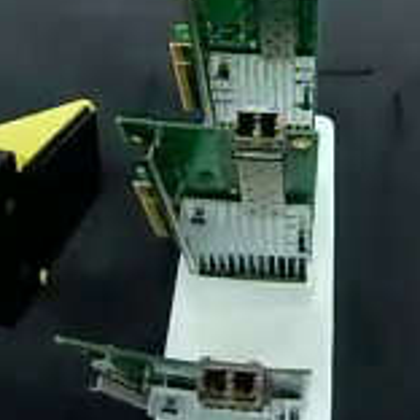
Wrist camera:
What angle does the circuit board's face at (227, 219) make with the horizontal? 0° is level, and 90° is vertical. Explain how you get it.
Normal (right, down, forward): (-0.16, 0.86, -0.49)
Up: (-0.11, -0.44, -0.89)
Result: 86°
